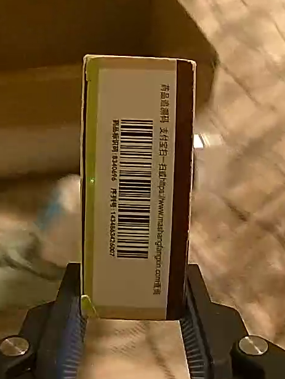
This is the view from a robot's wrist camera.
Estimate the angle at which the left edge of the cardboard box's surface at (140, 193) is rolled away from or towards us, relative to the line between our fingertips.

away by 2 deg

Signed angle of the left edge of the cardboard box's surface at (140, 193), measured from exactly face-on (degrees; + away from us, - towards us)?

0

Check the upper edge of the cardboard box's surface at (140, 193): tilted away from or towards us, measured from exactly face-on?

towards

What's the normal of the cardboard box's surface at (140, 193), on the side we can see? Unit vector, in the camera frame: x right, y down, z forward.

(0.01, 0.15, -0.99)

